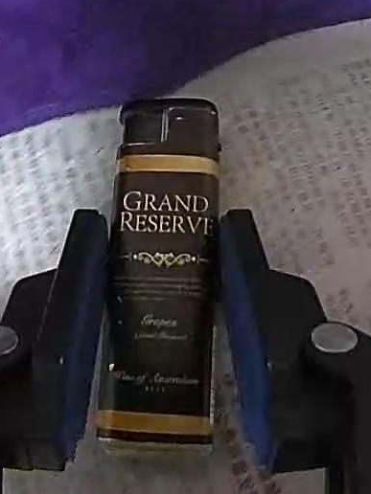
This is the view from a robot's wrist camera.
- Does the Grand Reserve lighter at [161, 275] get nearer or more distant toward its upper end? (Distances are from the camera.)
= more distant
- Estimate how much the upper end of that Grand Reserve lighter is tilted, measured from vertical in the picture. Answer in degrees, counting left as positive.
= -1
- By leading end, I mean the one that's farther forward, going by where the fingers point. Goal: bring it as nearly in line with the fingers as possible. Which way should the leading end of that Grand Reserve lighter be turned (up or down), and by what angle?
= turn it 43 deg down
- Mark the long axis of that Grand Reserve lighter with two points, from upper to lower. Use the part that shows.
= [164, 98] and [158, 450]
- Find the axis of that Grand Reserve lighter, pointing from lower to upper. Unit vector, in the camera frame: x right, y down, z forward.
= [0.00, -0.97, 0.26]
